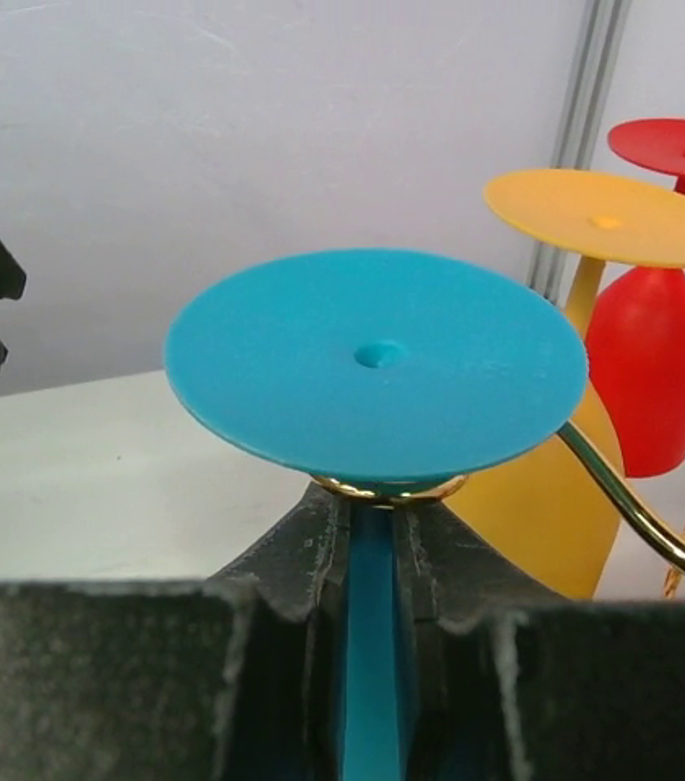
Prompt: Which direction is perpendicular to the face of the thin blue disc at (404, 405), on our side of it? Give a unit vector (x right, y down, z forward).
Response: x=0.00, y=-0.78, z=-0.62

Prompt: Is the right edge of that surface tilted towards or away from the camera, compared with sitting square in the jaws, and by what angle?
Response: away by 2°

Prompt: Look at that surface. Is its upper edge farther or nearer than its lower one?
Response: farther

